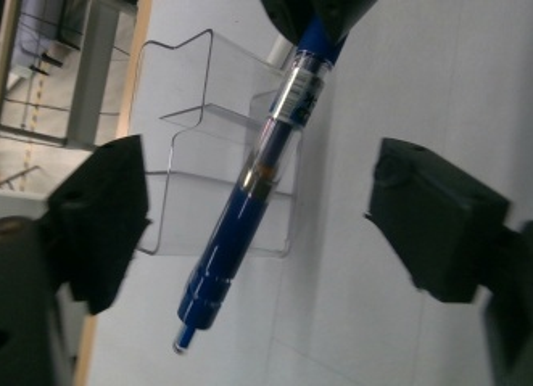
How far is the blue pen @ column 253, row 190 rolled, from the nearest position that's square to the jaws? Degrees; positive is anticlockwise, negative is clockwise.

-26

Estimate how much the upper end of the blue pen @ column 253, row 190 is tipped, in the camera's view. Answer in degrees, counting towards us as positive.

3

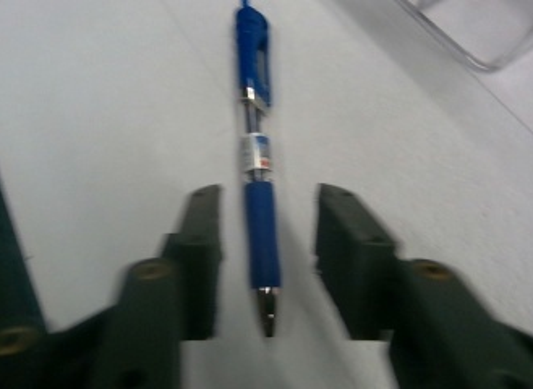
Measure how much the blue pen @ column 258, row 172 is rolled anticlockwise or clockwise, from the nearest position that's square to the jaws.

2 degrees anticlockwise

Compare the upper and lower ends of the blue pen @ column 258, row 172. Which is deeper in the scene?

the upper end

